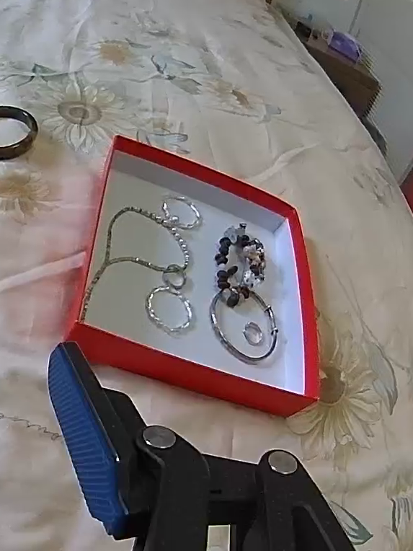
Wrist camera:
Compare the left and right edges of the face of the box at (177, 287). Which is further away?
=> the right edge
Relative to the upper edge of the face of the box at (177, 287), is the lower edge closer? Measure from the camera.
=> yes
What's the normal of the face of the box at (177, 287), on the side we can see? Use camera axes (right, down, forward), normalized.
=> x=0.47, y=-0.55, z=-0.69
